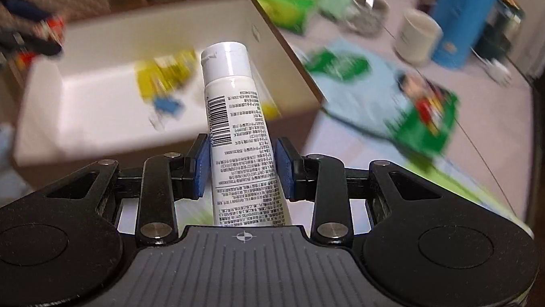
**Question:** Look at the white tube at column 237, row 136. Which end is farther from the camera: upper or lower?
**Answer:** upper

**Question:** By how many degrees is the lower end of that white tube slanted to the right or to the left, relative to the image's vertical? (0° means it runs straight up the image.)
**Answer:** 8 deg right

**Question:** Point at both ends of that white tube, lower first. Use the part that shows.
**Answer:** column 251, row 229 and column 225, row 42

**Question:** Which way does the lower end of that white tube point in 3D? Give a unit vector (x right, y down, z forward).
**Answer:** (0.17, 0.96, -0.22)

